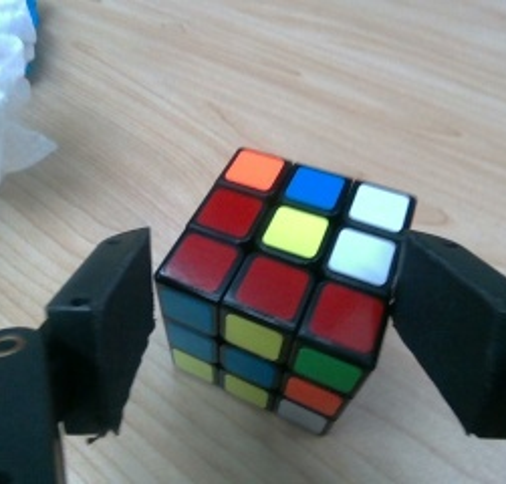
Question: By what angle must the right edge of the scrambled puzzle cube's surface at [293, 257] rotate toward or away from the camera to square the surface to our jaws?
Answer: Turn it 2 degrees away from the camera.

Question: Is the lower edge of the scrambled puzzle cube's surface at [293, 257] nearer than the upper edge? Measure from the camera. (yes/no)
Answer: Yes.

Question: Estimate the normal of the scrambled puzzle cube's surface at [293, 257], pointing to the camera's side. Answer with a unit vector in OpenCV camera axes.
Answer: (0.01, -0.57, -0.82)

